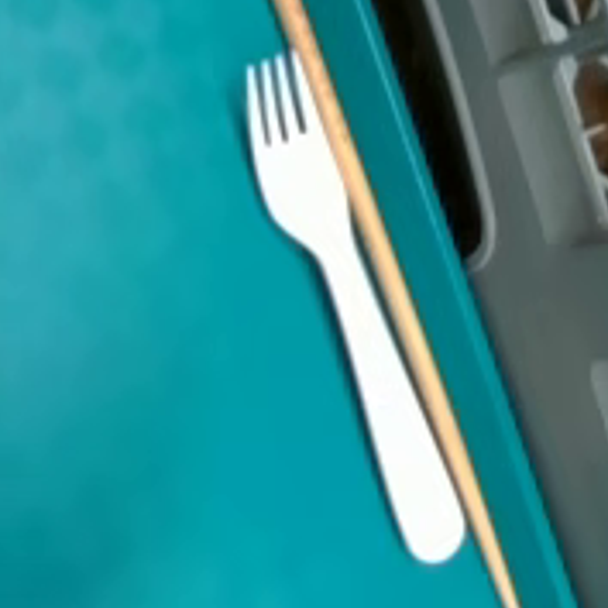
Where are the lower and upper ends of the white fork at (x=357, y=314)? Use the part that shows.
(x=450, y=558) and (x=261, y=63)
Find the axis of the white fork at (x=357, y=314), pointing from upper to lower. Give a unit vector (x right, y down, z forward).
(0.36, 0.93, 0.12)
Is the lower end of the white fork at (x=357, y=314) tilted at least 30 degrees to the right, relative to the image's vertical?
no
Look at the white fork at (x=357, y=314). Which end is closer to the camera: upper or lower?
the upper end
